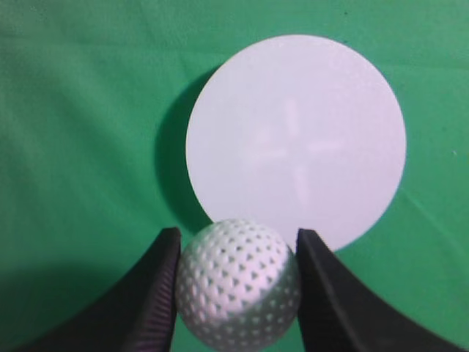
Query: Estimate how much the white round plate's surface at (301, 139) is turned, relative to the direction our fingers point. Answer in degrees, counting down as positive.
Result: -16
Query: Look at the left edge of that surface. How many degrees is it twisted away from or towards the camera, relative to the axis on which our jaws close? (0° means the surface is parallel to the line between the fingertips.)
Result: 1 degree away
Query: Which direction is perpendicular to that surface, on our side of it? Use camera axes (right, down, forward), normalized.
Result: [-0.02, 0.13, -0.99]
